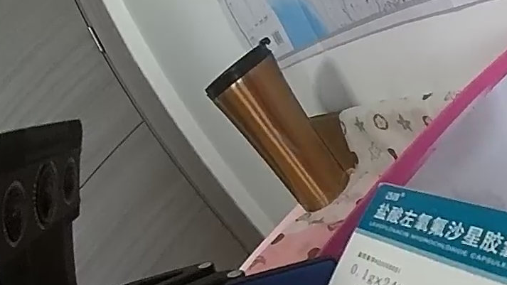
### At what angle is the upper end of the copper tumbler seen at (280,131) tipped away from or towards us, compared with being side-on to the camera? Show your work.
Ends: upper (234,60); lower (331,202)
Axis, lower to upper (right, down, forward): (-0.60, -0.76, -0.23)
Result: 15° towards us

